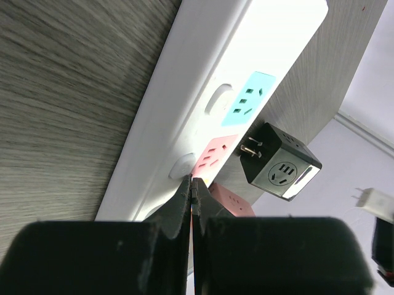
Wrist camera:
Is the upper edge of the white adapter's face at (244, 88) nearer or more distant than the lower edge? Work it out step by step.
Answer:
Normal (right, down, forward): x=0.63, y=0.64, z=-0.43
Result: Nearer
